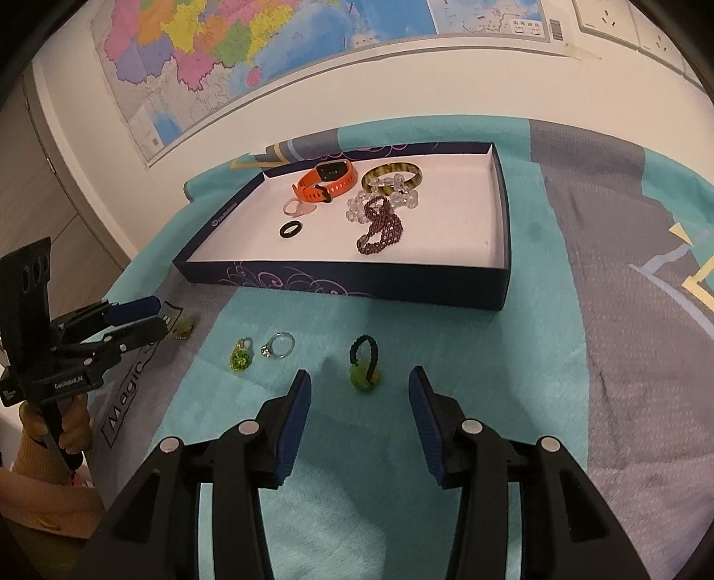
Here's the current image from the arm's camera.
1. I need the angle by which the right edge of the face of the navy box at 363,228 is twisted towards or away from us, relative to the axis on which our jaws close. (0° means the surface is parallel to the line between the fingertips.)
Towards by 16 degrees.
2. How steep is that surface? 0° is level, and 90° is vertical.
1 degree.
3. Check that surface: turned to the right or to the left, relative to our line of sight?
Left.
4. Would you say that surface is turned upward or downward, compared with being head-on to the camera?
Up.
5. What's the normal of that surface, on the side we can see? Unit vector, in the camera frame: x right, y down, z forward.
(-0.28, -0.64, -0.71)
